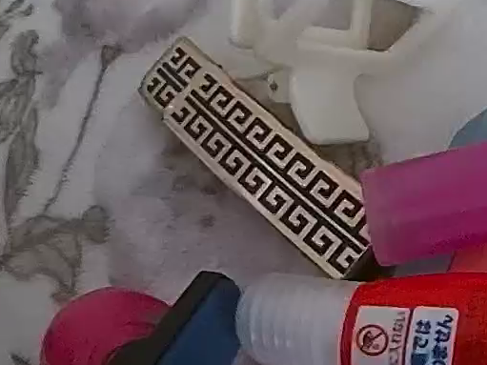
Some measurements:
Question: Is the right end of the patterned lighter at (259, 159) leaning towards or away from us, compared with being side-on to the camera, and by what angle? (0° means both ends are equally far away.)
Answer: 32 deg towards us

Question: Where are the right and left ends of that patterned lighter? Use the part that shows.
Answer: (366, 253) and (158, 59)

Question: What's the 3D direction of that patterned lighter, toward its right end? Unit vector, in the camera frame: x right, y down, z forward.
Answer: x=0.63, y=0.60, z=-0.49

